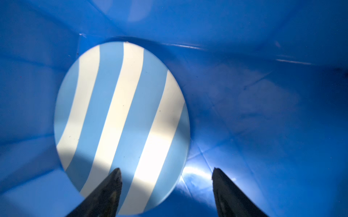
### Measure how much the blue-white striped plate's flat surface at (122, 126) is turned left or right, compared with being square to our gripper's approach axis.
Left by 18°.

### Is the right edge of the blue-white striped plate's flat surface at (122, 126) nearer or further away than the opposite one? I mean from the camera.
Nearer.

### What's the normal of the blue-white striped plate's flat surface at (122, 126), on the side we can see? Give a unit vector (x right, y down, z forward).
[-0.23, 0.04, -0.97]

